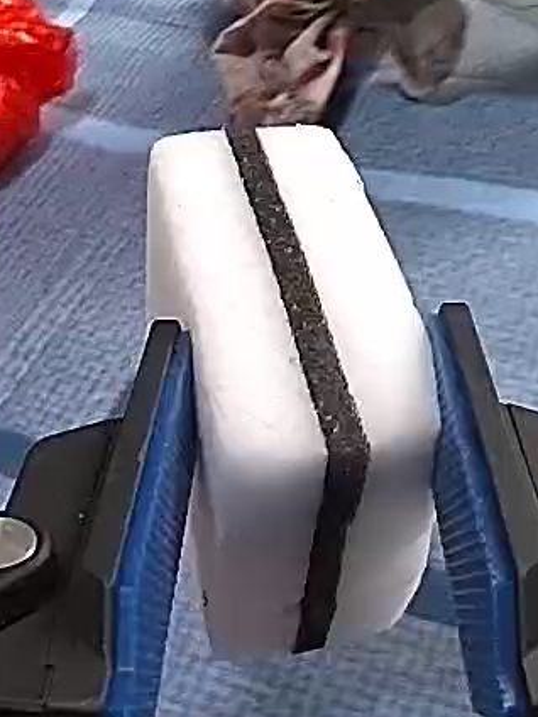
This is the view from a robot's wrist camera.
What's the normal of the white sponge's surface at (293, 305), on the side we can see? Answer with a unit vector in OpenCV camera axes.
[0.02, -0.65, -0.76]
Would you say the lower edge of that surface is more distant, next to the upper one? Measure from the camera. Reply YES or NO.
NO
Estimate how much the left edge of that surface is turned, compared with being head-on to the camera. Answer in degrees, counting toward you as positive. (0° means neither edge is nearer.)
3
